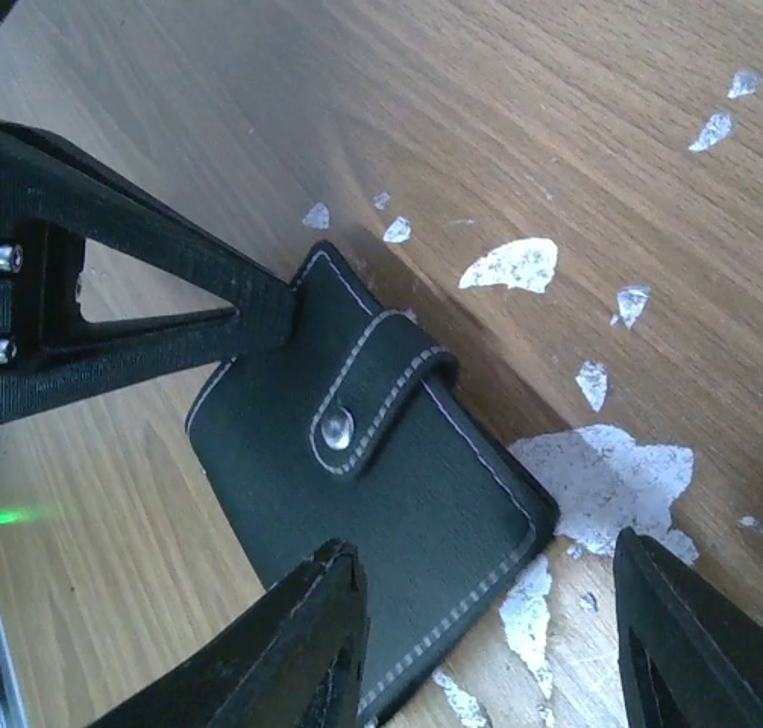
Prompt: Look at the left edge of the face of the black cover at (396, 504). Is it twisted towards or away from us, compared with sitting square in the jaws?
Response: Away from us

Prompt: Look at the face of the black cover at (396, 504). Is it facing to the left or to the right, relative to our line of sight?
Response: To the left

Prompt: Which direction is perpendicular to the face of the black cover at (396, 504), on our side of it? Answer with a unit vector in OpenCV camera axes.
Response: x=-0.65, y=-0.22, z=-0.73

